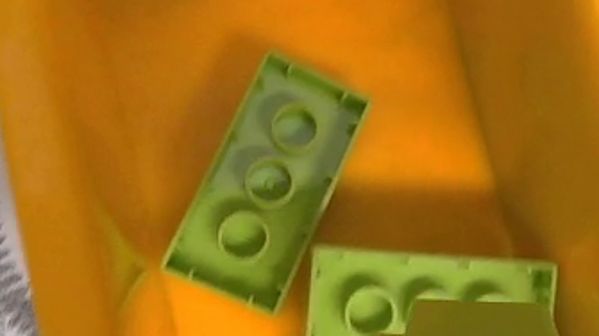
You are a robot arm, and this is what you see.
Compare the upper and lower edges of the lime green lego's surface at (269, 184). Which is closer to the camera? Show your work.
Normal (right, down, forward): (0.02, -0.19, -0.98)
Result: Lower

